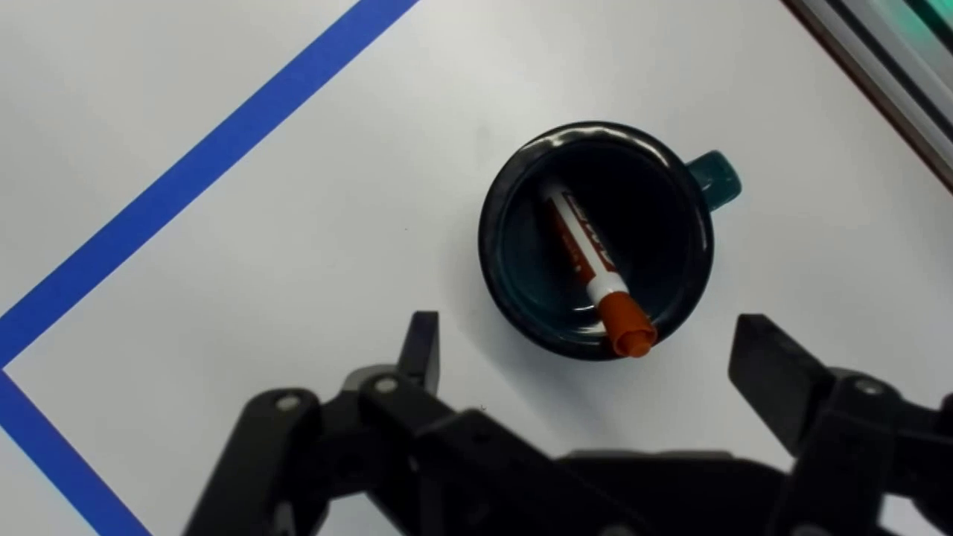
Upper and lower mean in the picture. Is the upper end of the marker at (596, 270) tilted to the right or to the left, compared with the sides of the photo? left
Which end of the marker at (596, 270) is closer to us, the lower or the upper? lower
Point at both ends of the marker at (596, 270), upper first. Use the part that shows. (551, 188) and (642, 356)
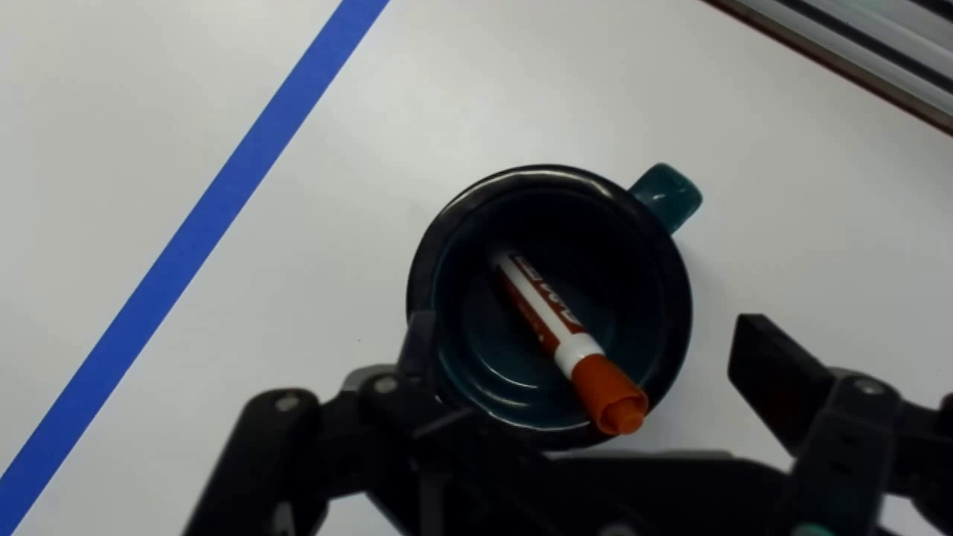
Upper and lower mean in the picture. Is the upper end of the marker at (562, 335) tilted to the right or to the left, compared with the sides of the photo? left
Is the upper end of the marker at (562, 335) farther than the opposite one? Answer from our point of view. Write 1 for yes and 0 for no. 1
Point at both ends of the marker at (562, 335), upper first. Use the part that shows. (494, 247) and (635, 430)
